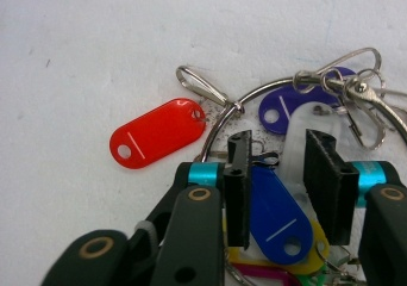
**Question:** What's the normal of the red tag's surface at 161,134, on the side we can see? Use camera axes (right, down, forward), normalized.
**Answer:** (-0.17, 0.17, -0.97)

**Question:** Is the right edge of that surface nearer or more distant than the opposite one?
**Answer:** nearer

